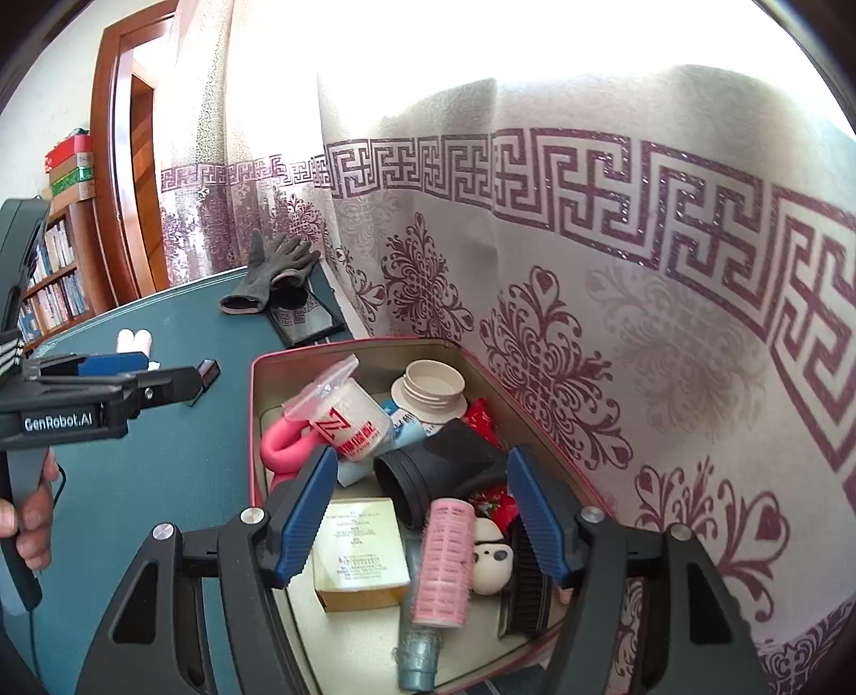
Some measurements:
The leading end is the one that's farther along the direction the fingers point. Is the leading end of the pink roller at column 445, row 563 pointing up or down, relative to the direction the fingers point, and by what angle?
27 degrees up.
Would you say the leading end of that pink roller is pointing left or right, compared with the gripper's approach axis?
Right.
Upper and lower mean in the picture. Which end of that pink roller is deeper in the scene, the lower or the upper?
The upper end.
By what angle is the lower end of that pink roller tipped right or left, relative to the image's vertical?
6 degrees left.
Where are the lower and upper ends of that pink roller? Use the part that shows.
column 437, row 627 and column 452, row 498
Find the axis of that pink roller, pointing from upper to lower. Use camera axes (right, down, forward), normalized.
[-0.12, 0.62, -0.77]
